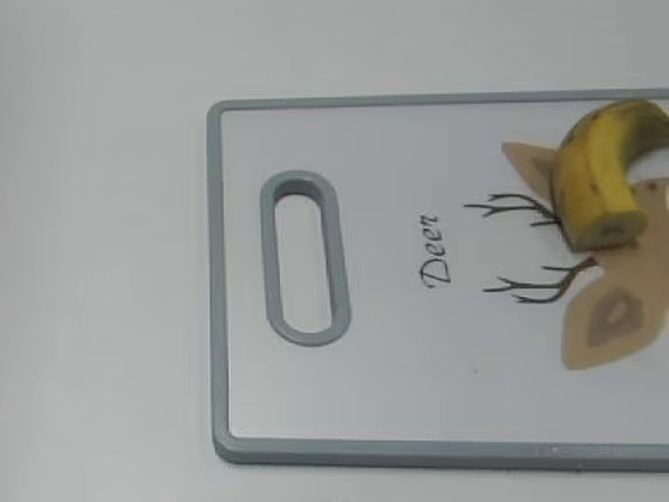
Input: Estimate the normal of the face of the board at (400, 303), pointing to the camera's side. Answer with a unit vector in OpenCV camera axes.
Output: x=0.12, y=-0.61, z=-0.78
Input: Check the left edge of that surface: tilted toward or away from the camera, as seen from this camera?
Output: Toward the camera.
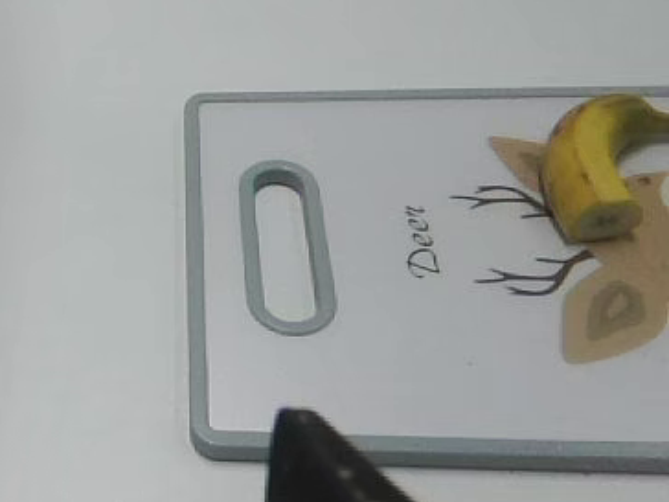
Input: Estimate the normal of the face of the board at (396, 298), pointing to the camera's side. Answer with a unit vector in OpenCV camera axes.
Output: x=0.12, y=-0.65, z=-0.75
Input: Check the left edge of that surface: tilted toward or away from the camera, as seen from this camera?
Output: Toward the camera.
